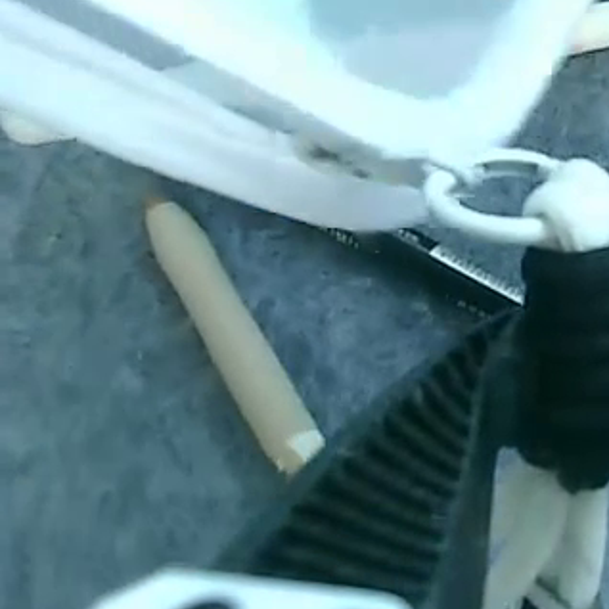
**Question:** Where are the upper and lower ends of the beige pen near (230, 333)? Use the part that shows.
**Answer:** (154, 198) and (304, 466)

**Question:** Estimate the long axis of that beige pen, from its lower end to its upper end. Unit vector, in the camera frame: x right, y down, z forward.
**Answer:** x=-0.45, y=-0.75, z=0.48

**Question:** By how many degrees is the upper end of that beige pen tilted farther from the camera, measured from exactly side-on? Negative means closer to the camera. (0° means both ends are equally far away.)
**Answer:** 30

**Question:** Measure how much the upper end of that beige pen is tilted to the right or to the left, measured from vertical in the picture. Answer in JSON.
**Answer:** {"direction": "left", "degrees": 29}

